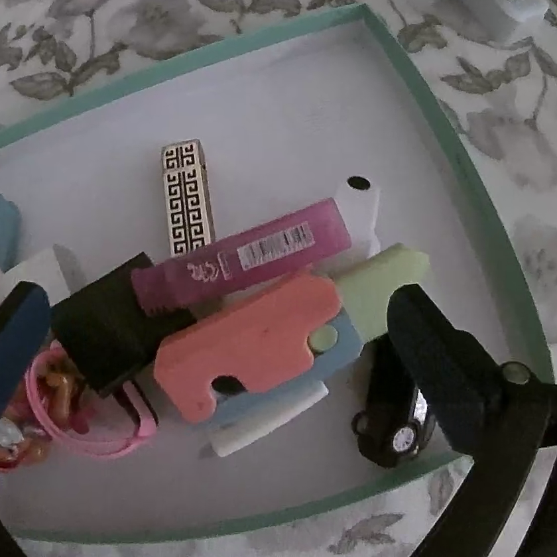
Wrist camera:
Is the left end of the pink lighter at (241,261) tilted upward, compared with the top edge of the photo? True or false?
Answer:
false
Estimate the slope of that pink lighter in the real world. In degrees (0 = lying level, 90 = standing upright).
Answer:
5°
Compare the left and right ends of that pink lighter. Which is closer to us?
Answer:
right
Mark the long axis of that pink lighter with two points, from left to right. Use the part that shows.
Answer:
(136,296) and (345,222)
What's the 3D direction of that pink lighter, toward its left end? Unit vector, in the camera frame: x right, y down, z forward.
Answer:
x=-0.94, y=0.33, z=0.08
